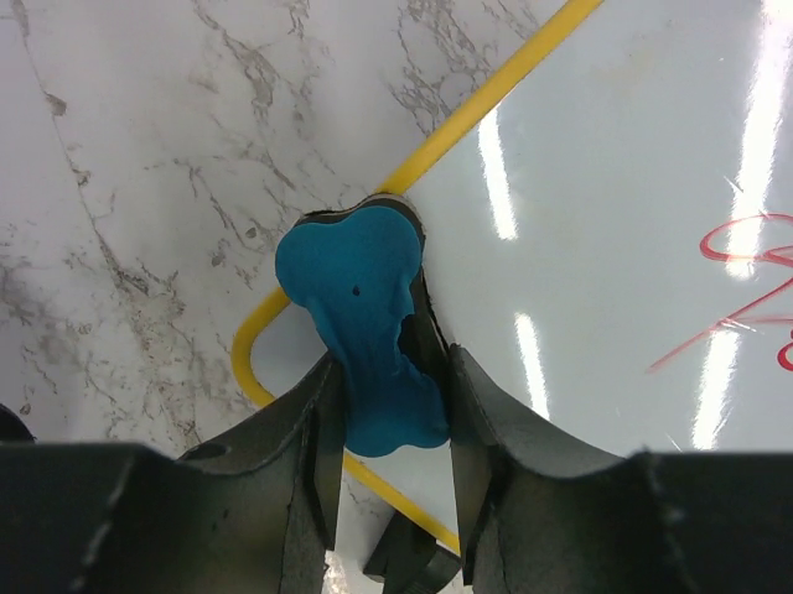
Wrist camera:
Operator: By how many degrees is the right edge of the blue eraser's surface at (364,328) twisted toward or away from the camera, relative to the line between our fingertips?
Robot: 1° away
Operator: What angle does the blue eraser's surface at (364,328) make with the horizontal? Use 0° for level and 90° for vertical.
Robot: 38°
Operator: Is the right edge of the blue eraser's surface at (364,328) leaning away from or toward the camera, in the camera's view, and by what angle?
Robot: 4° toward
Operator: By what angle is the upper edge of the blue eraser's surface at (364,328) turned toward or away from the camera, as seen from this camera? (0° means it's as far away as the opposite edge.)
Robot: 24° toward
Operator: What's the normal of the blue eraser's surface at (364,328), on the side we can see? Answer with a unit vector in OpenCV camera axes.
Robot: [0.00, 0.35, -0.94]
